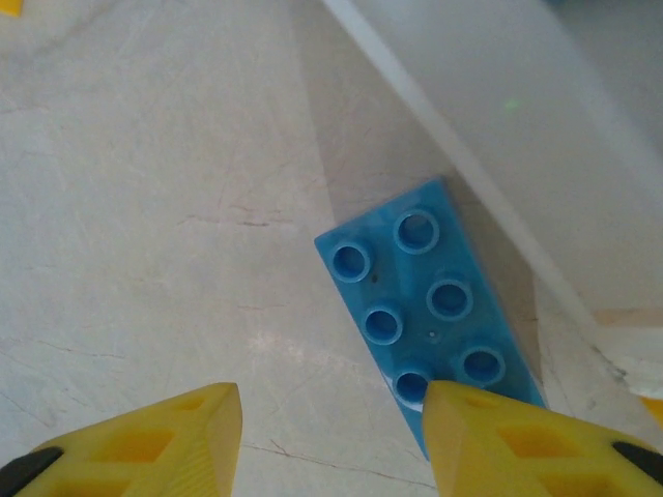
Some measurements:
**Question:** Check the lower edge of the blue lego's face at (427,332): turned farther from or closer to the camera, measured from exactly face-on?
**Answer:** farther from the camera

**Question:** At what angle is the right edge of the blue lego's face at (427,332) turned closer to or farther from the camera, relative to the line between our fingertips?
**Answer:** closer to the camera by 19 degrees

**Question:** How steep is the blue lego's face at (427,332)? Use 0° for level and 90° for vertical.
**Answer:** 2 degrees

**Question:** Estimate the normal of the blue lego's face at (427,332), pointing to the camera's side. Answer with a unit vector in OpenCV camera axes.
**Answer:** x=-0.32, y=0.21, z=-0.92

